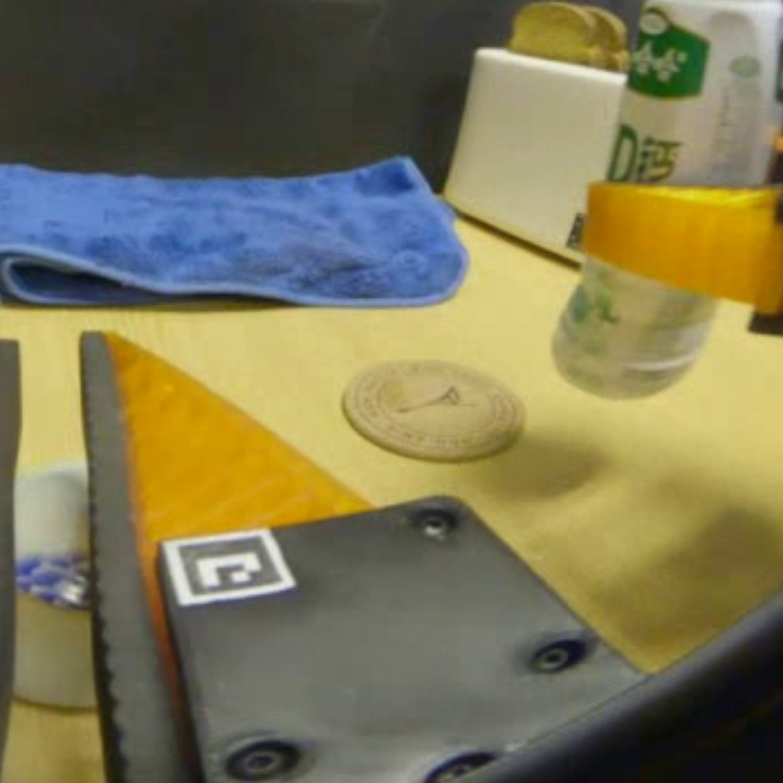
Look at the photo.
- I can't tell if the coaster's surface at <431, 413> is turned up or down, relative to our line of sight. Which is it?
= up
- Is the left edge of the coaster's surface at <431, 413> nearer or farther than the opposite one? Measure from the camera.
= nearer
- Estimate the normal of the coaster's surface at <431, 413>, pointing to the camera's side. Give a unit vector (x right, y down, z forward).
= [0.25, -0.81, -0.53]
